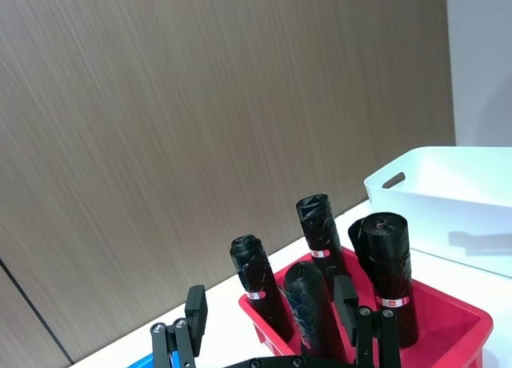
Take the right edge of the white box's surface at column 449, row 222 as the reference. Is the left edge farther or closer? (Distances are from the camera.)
Farther.

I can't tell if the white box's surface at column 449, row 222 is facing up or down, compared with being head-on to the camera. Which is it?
Down.

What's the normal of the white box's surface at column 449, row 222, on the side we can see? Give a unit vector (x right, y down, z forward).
x=-0.78, y=0.48, z=-0.41

